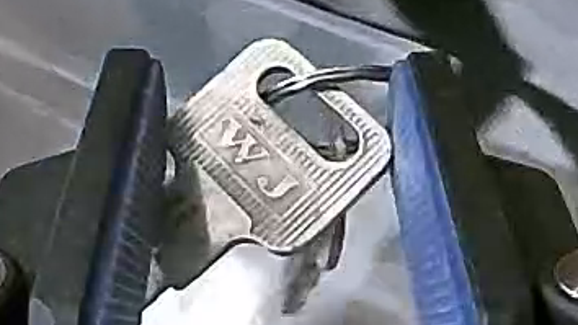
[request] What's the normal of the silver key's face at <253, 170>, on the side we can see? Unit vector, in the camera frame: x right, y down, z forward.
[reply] [0.04, -0.28, -0.96]
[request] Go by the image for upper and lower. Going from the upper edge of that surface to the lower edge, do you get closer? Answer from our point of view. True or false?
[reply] true
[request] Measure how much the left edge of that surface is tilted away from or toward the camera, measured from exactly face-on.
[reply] 0°
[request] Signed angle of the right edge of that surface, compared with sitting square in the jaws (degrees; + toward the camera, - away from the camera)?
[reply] -1
